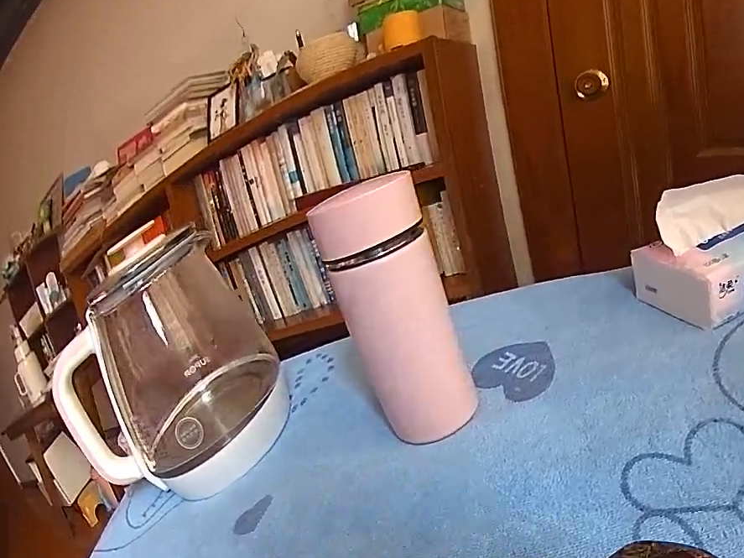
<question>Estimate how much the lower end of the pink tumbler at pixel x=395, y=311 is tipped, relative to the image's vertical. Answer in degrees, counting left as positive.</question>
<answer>-19</answer>
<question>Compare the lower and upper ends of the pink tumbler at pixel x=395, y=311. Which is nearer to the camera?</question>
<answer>The upper end</answer>
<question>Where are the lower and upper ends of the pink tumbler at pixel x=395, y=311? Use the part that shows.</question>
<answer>x=444, y=436 and x=356, y=184</answer>
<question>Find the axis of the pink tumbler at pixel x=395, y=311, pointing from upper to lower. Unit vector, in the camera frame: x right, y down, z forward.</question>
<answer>[0.35, 0.90, 0.27]</answer>
